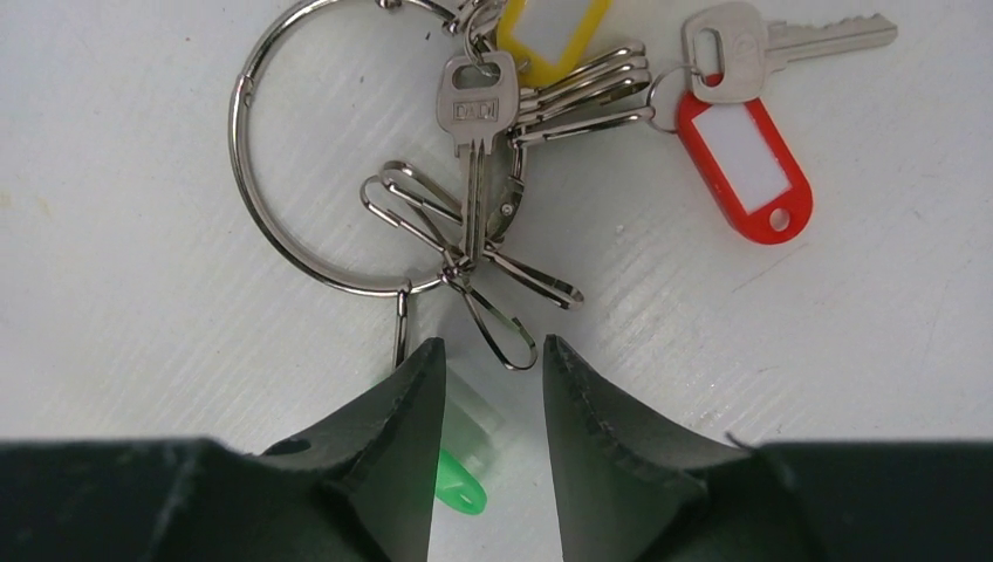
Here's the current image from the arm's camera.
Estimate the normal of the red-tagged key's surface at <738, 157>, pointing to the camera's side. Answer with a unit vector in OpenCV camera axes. (-0.05, 0.13, -0.99)
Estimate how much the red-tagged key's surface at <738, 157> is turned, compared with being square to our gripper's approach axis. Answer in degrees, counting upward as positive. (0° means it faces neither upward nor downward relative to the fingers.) 42
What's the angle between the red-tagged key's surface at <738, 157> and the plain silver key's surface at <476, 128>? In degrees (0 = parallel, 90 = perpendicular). 21 degrees.
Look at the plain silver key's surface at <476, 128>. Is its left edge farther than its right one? Yep.
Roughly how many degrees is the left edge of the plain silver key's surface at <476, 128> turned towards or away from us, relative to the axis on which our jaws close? 23 degrees away.
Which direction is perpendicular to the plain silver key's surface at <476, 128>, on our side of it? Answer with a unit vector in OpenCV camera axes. (-0.40, 0.12, -0.91)
